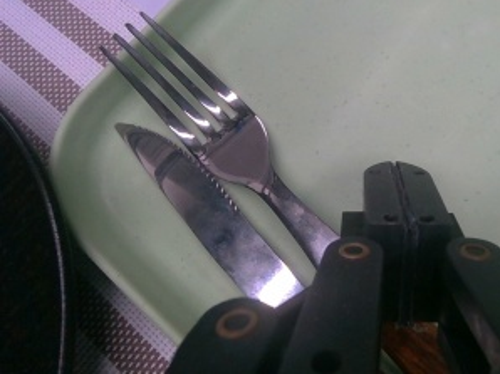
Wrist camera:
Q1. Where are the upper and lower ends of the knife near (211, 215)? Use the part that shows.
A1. (127, 118) and (288, 303)

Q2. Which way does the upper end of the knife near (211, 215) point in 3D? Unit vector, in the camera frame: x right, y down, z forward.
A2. (-0.62, -0.69, 0.38)

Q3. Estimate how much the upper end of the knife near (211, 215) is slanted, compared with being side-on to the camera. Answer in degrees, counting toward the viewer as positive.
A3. -25

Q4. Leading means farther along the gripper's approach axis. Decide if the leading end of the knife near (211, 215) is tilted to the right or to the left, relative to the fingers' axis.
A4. left

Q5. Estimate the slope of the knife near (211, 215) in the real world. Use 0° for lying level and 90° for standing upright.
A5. 0°

